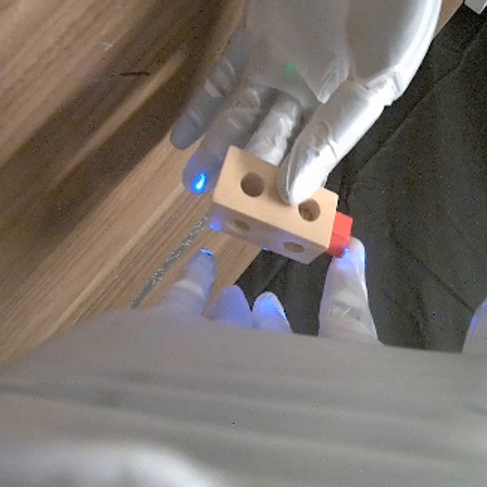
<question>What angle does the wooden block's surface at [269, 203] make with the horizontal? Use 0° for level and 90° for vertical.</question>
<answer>82 deg</answer>
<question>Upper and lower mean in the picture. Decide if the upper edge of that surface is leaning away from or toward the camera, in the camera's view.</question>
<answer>away</answer>
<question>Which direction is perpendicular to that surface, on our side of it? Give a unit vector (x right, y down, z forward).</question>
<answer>[0.00, -0.28, -0.96]</answer>
